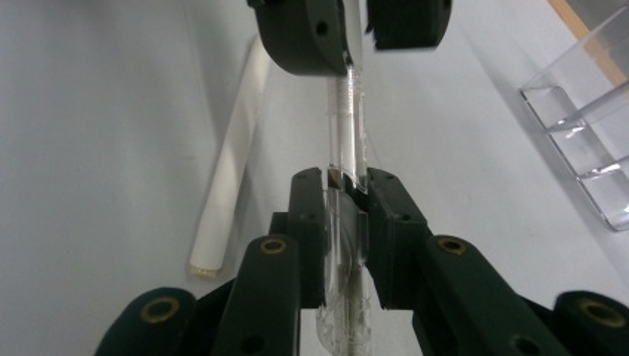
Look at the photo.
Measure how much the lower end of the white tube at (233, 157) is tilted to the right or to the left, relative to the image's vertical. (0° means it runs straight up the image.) To the left by 14 deg
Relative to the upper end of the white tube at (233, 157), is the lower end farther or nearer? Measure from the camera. Nearer
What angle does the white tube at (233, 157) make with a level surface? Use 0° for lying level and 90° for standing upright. 1 deg
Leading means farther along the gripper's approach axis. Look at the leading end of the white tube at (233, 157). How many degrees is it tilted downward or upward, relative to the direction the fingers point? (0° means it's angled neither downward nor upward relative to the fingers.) Upward by 43 deg
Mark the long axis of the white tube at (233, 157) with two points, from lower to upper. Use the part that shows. (203, 275) and (264, 39)
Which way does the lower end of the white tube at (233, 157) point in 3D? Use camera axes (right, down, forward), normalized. (-0.10, 0.87, -0.48)
